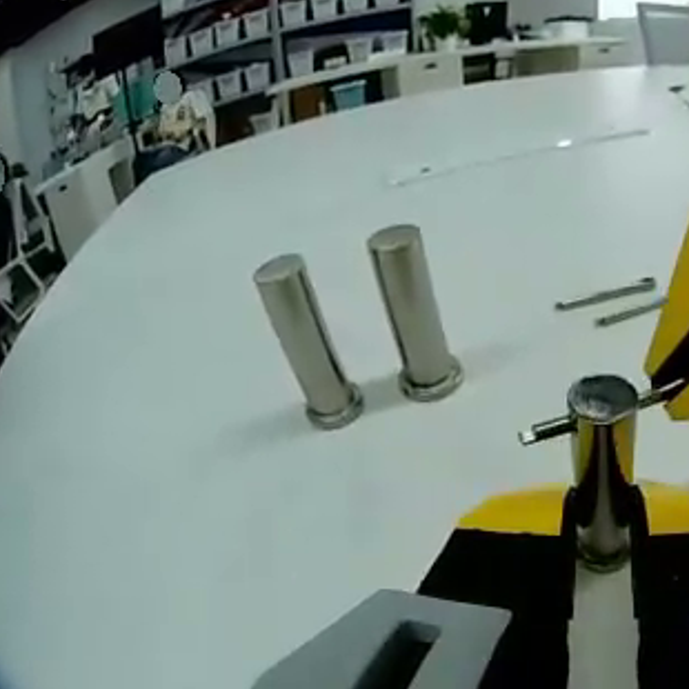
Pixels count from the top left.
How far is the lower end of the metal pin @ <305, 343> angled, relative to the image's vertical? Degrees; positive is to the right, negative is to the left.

22

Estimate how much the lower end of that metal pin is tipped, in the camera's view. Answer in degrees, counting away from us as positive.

32

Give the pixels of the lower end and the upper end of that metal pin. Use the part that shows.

<342, 426> and <274, 258>

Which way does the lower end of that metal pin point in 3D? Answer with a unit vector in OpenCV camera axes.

(0.30, 0.79, 0.54)

